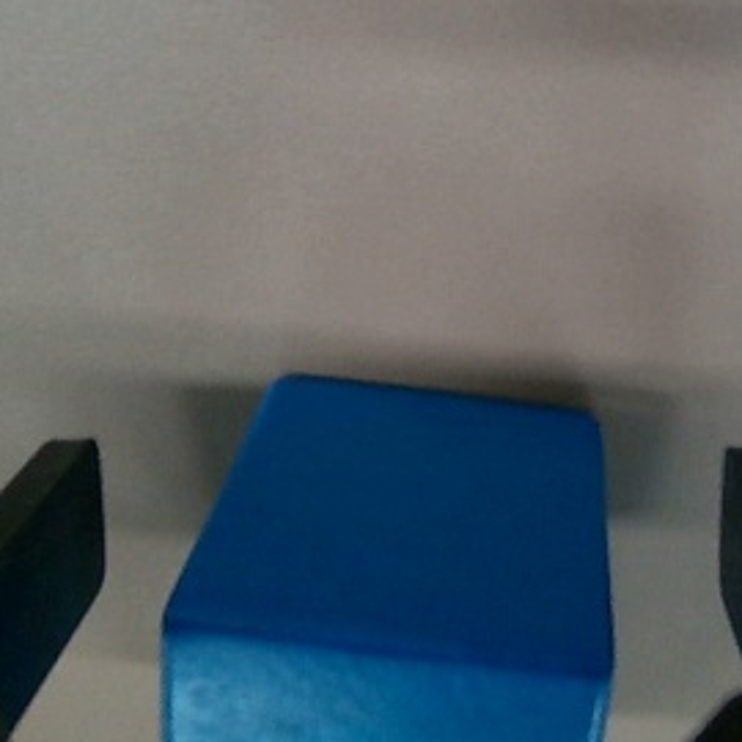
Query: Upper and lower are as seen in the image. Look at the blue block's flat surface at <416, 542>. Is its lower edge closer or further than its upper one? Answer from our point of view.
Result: Closer
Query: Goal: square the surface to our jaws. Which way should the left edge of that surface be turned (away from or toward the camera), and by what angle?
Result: Turn it 7 deg away from the camera
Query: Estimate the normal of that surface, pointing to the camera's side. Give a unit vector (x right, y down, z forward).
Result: [0.07, -0.82, -0.57]
